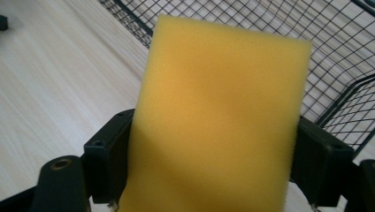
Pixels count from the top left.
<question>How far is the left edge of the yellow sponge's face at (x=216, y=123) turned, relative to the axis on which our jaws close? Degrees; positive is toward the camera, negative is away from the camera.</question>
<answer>-4</answer>
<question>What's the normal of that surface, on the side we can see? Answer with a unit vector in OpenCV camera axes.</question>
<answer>[-0.06, 0.00, -1.00]</answer>
